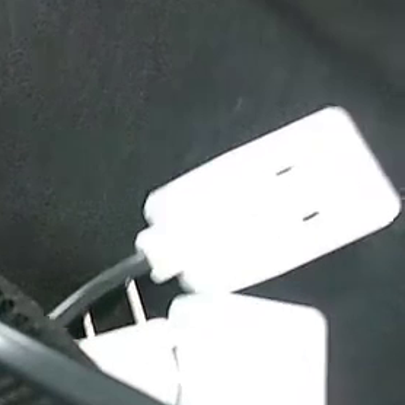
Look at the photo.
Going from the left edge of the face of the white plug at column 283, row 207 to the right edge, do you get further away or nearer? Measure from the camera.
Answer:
Further away.
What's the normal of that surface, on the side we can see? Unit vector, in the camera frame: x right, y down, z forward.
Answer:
(0.28, -0.14, -0.95)
